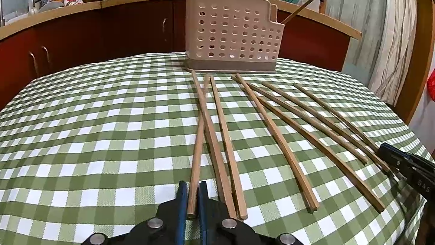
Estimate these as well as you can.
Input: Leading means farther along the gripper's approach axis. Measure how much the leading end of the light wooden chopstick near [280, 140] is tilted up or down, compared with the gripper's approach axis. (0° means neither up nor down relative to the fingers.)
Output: 26° up
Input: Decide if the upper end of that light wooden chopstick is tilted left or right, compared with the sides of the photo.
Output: Left
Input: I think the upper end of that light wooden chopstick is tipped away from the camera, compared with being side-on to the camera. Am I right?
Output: Yes
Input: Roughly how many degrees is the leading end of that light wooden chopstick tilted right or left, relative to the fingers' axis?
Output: 4° left
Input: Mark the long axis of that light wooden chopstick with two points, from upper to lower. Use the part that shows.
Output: [236, 74] and [315, 210]
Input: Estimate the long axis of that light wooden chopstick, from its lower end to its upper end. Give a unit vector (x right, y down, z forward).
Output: (-0.17, -0.59, 0.79)
